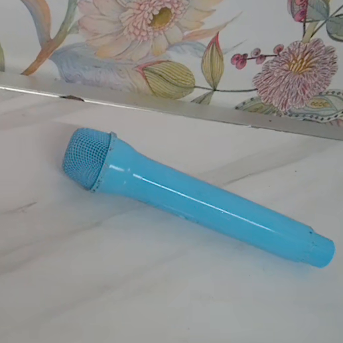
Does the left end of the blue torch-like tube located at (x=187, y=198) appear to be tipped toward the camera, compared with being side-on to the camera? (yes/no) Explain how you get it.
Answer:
Ends: left (x=67, y=148); right (x=332, y=257)
Axis, right to left (right, down, forward): [-0.88, -0.36, -0.33]
Result: yes
